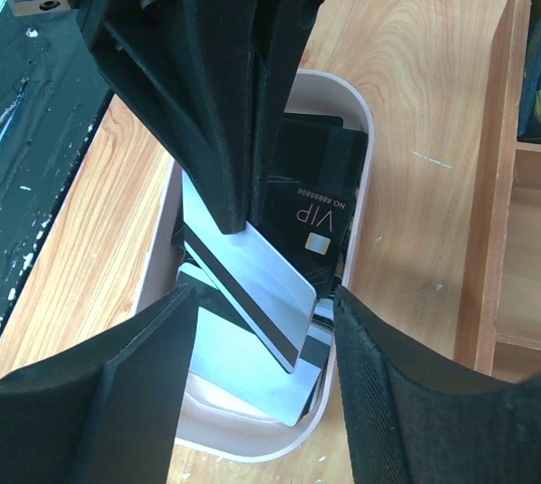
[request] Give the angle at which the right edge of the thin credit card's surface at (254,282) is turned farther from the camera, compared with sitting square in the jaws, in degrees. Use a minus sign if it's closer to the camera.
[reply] -44
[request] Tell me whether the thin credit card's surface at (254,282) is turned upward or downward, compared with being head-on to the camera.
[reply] Down.
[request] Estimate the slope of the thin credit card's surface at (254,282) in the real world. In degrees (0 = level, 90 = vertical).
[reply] 48°.
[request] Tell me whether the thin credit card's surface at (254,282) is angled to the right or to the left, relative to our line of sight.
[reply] Left.
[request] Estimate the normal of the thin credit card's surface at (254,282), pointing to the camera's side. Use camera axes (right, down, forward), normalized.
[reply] (-0.70, 0.36, -0.61)
